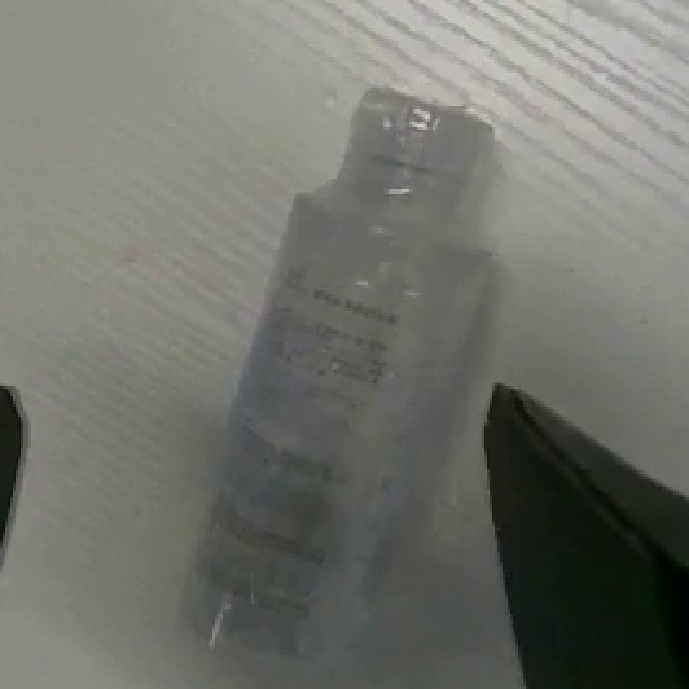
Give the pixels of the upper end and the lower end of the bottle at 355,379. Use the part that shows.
432,101 and 274,665
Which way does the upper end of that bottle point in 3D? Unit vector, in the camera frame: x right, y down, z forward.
x=0.27, y=-0.96, z=-0.12
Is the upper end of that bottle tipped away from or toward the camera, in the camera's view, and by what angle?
toward by 9°
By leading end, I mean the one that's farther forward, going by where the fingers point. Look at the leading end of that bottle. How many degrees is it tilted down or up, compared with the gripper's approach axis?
up by 45°
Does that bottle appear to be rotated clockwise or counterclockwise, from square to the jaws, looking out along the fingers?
clockwise
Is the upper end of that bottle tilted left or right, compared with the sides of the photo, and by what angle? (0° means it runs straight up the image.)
right by 16°
